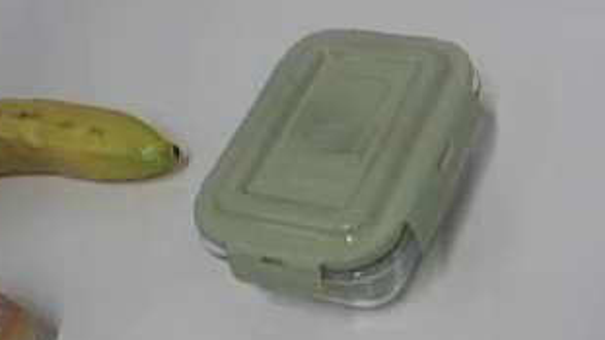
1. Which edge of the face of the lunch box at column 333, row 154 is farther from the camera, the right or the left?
The left edge
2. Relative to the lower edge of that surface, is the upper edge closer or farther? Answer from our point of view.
Farther
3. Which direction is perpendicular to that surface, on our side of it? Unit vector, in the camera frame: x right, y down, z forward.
x=-0.26, y=-0.67, z=-0.70
